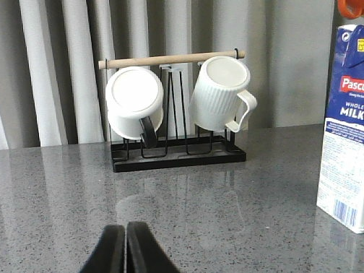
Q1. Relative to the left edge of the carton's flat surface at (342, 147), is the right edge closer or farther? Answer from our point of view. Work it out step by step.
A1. Normal (right, down, forward): [-0.97, 0.04, -0.22]
Result: Closer

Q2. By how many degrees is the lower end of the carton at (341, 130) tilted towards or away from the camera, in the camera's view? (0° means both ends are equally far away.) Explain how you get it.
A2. Ends: lower (336, 230); upper (346, 25)
Axis, upper to lower (right, down, forward): [0.02, 0.99, 0.10]
Result: 5° away from the camera

